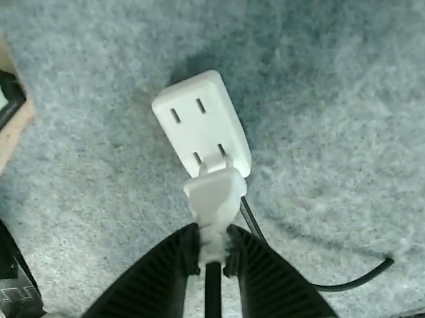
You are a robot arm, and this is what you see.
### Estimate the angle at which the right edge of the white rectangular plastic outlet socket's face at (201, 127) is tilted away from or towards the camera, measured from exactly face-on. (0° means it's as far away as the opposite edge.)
towards the camera by 7°

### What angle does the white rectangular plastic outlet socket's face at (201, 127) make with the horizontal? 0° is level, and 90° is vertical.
2°

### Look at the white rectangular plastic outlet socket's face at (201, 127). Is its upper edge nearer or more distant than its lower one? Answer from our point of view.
nearer

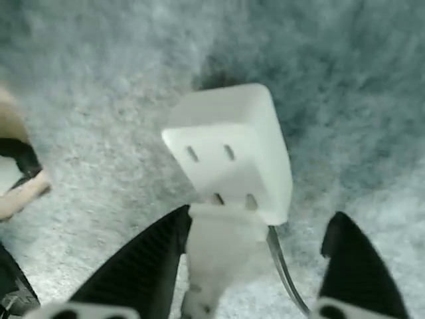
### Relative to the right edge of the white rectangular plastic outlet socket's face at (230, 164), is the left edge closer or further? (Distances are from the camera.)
further

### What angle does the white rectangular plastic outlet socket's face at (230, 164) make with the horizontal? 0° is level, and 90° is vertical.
16°

